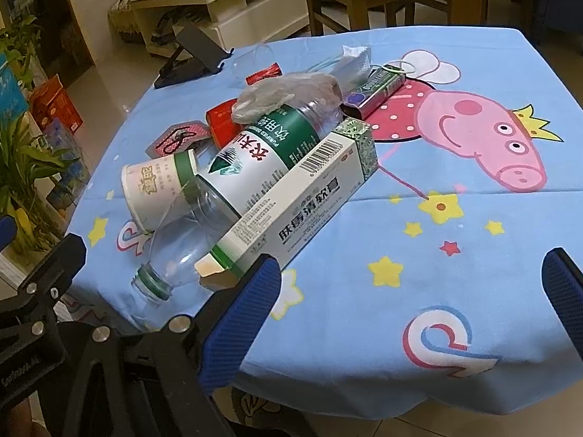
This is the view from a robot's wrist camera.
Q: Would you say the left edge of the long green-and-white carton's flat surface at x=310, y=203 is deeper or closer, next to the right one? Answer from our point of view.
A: Closer
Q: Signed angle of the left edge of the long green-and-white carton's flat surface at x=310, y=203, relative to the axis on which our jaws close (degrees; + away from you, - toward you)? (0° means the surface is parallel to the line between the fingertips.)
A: -57
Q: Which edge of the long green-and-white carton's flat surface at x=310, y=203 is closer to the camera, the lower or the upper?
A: Upper
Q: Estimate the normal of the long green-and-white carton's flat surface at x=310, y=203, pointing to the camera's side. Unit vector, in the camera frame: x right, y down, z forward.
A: (0.65, 0.44, -0.63)
